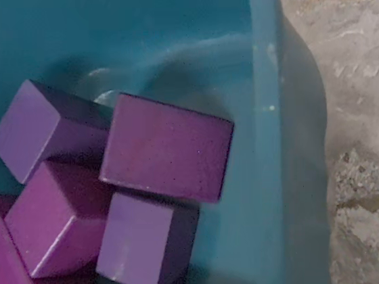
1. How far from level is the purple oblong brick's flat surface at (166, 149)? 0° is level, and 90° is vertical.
36 degrees
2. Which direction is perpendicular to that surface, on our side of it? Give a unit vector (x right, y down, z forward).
(0.02, -0.01, -1.00)
